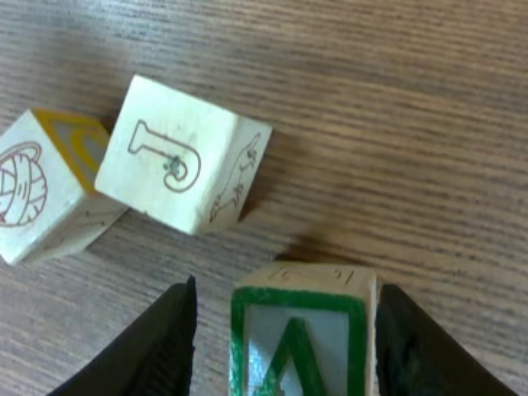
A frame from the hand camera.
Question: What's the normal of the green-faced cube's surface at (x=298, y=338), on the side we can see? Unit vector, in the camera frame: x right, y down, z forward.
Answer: (-0.24, 0.05, -0.97)

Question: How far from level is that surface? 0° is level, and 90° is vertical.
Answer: 3 degrees.

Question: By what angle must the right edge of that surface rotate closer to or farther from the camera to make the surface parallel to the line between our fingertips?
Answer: Turn it 11 degrees farther from the camera.

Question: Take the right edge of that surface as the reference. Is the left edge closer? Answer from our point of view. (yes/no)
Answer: No.

